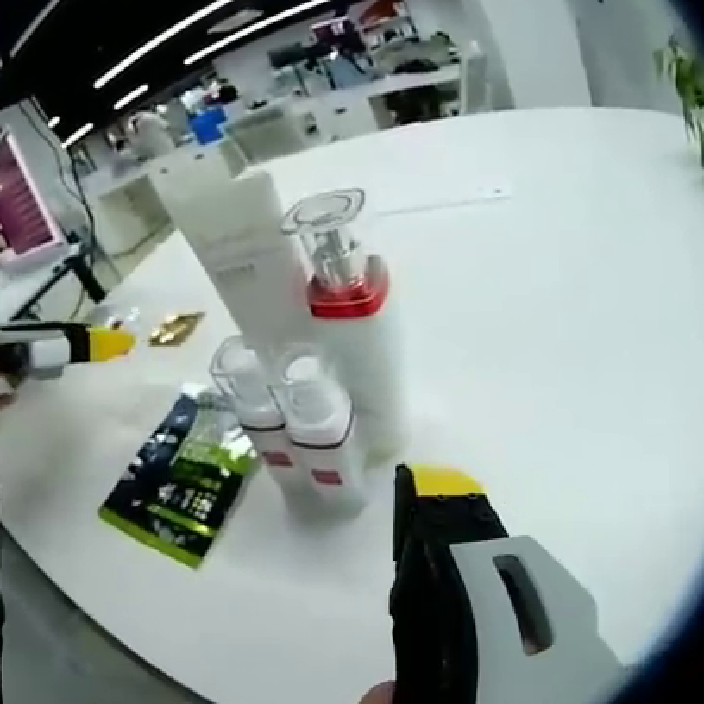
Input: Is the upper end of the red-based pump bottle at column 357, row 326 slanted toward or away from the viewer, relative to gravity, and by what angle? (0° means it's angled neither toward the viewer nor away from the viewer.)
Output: away by 7°
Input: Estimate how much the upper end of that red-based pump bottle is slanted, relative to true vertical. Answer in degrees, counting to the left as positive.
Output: 1
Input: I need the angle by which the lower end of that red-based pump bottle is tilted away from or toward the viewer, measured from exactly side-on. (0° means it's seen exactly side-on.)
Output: away by 36°
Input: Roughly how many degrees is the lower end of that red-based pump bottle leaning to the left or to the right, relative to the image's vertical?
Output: right by 16°
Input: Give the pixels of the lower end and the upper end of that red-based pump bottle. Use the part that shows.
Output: column 387, row 459 and column 313, row 196
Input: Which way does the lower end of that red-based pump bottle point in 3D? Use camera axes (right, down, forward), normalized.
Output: (0.24, 0.79, 0.57)
